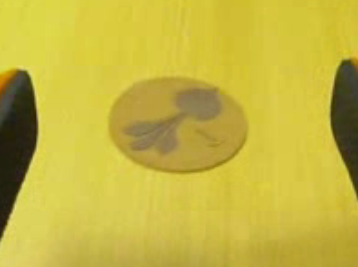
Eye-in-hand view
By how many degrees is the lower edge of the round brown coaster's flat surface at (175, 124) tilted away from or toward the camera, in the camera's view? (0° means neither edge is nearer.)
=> Toward by 35°
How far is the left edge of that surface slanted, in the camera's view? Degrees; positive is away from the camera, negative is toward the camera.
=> -5
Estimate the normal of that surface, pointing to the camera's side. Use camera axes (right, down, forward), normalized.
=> (0.08, -0.55, -0.83)
